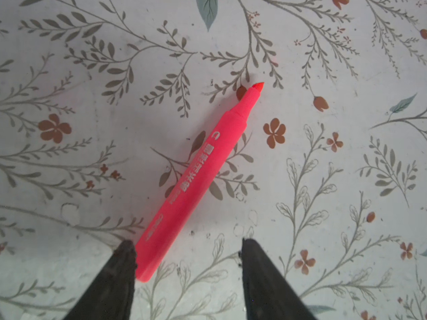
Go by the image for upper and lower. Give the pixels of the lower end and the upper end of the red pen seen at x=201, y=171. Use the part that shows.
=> x=132, y=274 and x=261, y=82
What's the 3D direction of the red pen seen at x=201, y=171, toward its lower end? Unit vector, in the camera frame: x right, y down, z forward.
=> [-0.58, 0.81, -0.13]
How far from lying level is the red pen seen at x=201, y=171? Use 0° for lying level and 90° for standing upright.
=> 1°
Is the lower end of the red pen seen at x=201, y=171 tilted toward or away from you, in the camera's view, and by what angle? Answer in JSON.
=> {"direction": "toward", "degrees": 4}
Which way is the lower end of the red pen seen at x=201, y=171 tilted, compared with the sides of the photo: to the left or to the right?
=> Left
